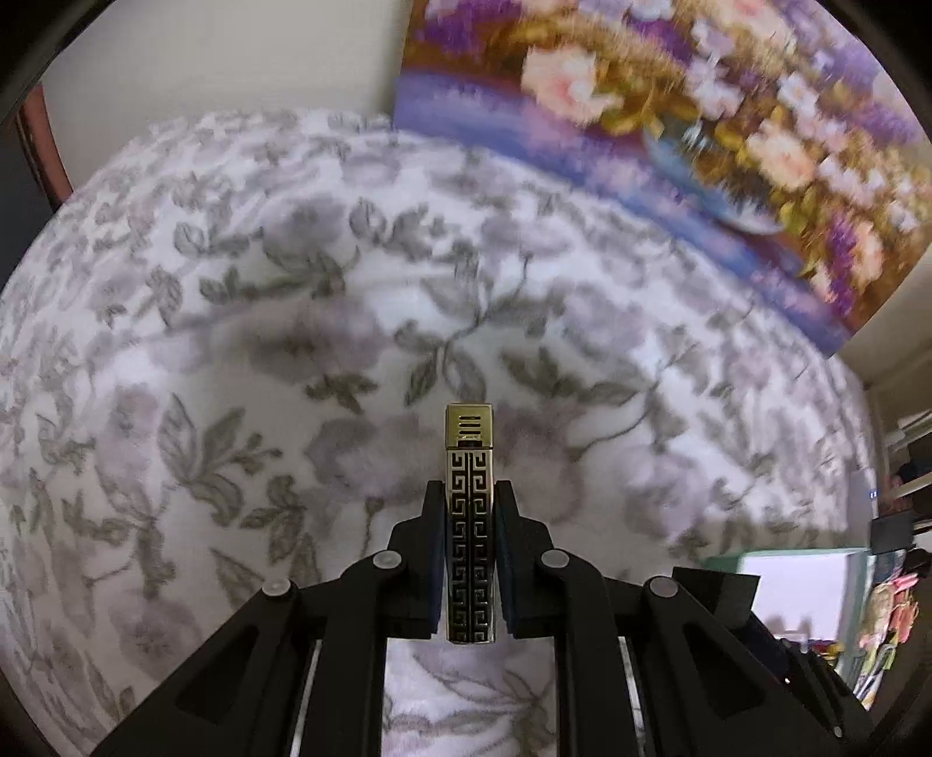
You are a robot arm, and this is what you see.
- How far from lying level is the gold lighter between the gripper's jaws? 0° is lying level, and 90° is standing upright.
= 3 deg
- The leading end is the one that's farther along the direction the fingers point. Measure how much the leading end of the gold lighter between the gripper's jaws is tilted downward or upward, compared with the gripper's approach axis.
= 56 deg up
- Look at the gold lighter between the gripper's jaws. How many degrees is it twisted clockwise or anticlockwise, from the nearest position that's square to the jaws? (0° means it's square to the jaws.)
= 1 deg anticlockwise
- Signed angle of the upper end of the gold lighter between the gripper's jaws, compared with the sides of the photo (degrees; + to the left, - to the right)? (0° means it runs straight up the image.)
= 1
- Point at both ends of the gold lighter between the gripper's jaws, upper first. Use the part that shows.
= x=468, y=404 and x=471, y=643
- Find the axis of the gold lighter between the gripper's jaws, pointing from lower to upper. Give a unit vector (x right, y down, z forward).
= (-0.01, -0.93, 0.38)
